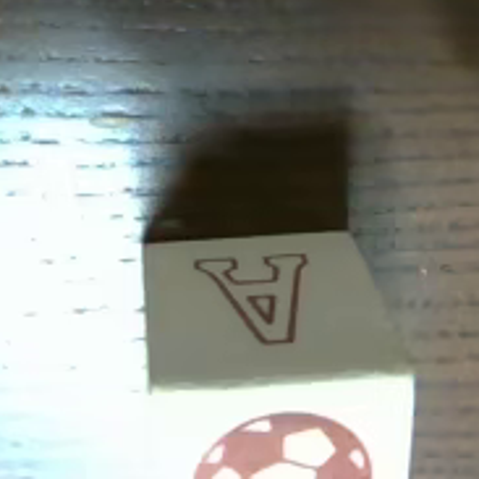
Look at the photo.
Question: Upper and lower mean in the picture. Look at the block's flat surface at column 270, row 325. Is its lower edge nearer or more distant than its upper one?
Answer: nearer

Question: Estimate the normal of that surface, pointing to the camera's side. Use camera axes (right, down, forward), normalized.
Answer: (-0.02, -0.85, -0.53)

